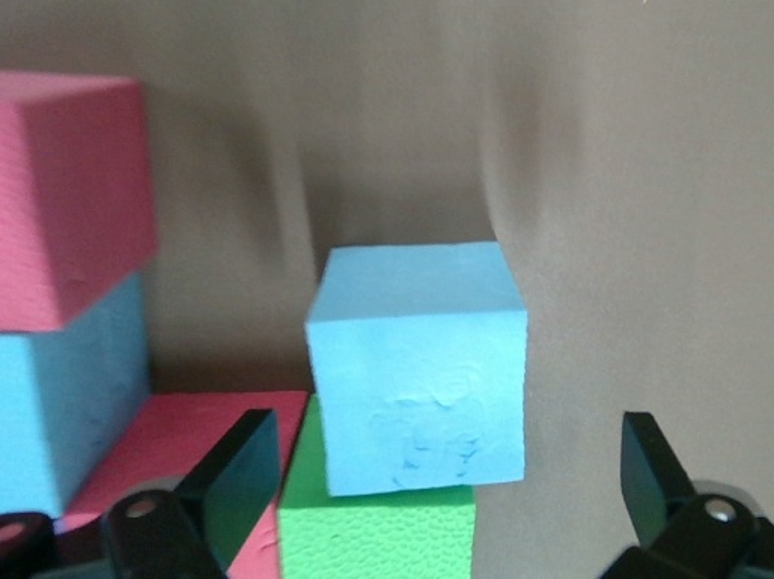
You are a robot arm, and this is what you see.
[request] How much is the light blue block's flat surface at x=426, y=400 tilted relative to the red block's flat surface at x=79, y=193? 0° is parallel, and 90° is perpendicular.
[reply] 86 degrees
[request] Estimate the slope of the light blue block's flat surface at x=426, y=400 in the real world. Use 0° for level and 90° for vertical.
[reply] 2 degrees
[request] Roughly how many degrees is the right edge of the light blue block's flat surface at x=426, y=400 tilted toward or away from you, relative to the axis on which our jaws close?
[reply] Away from me by 8 degrees
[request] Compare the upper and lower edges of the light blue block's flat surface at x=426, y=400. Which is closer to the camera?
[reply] The upper edge
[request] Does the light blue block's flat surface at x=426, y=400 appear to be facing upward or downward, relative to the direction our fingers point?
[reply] Downward
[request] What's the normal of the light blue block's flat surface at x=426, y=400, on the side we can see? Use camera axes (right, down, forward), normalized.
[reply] (-0.02, 0.39, -0.92)
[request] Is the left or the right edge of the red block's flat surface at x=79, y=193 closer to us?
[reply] The left edge
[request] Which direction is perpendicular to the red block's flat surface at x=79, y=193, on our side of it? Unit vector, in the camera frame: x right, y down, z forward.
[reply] (1.00, 0.02, -0.09)
